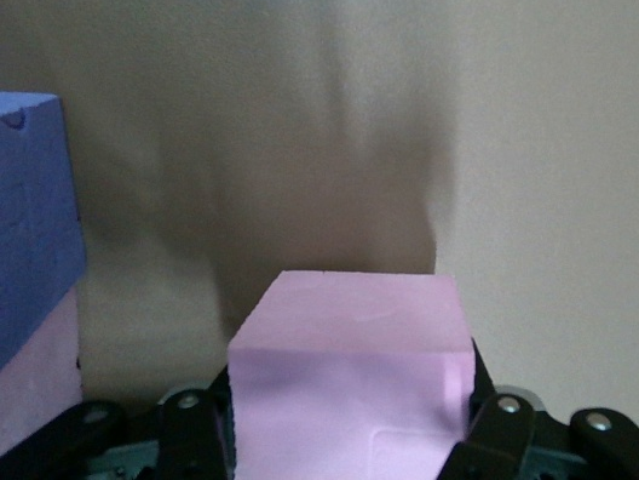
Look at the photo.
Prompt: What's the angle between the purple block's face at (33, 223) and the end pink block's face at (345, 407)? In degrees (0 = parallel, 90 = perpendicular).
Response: 78°

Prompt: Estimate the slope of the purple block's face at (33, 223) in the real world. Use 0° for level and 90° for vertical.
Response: 89°

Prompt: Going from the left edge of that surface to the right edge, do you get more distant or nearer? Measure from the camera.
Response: more distant

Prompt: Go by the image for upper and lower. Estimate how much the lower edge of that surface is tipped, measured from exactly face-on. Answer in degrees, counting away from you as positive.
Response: -2

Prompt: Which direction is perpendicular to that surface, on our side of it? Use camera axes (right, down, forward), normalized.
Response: x=1.00, y=-0.04, z=0.06

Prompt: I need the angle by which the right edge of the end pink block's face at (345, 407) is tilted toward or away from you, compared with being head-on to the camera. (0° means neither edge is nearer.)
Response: toward by 6°

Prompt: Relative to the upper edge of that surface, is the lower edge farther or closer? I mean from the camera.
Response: farther

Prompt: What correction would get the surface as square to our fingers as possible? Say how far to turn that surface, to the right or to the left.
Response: 0°

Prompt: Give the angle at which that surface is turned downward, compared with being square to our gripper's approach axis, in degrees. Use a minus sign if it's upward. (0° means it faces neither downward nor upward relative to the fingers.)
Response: 5

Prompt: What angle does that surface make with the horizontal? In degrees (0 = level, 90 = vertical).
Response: 14°

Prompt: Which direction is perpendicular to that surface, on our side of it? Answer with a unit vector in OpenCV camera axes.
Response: x=-0.15, y=0.27, z=-0.95

